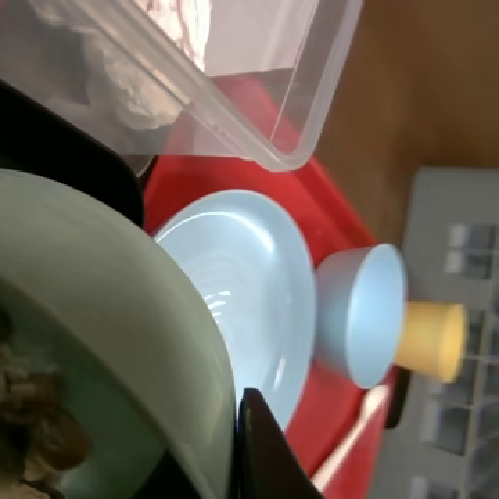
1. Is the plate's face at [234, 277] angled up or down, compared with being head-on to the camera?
Down.
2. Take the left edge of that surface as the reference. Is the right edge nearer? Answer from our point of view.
No.
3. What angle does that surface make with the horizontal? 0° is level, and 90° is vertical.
1 degree.
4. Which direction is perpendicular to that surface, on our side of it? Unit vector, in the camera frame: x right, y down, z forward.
(0.78, 0.08, -0.62)
